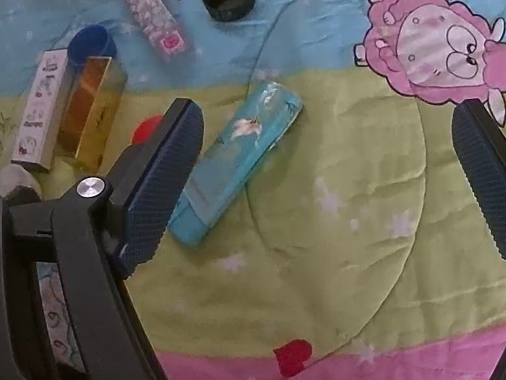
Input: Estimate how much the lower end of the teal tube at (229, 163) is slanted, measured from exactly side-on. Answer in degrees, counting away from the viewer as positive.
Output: -7
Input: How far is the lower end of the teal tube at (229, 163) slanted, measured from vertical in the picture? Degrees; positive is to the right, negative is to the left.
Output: -35
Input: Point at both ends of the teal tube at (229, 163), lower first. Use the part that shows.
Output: (176, 239) and (283, 86)
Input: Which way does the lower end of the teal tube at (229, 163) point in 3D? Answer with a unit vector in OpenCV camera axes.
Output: (-0.54, 0.83, -0.09)
